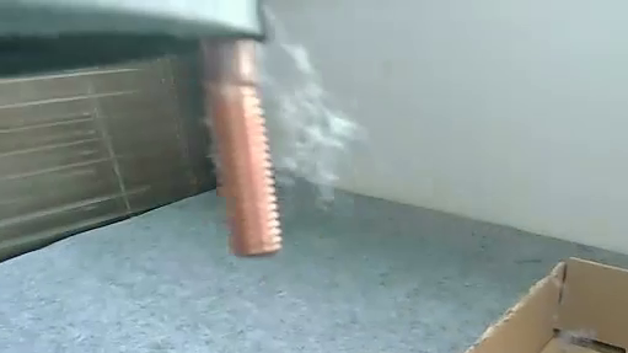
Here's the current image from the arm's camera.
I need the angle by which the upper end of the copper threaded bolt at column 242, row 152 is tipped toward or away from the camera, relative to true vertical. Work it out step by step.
Ends: upper column 226, row 40; lower column 256, row 254
Axis, lower to upper (right, down, forward): [-0.11, -0.98, 0.18]
Up: [-0.14, -0.95, -0.28]
Result: away from the camera by 27 degrees
